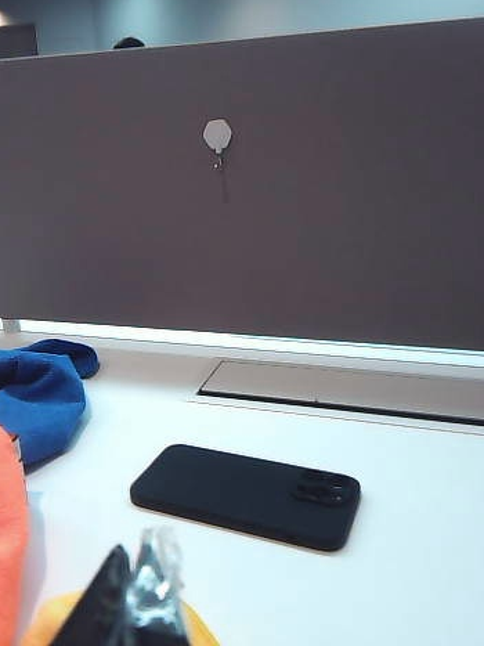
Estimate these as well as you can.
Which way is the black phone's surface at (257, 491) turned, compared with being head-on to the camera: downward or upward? up
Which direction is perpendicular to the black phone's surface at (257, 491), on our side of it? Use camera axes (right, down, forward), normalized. [-0.04, -0.93, -0.35]
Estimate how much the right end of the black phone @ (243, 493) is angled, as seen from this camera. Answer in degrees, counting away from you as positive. -20
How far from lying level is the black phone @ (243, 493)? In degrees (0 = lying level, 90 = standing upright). 0°
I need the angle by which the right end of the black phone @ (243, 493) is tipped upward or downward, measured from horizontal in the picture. down by 13°
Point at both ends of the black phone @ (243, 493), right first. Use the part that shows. (357, 520) and (134, 468)
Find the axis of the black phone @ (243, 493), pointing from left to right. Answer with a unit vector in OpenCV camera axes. [0.93, 0.09, -0.36]
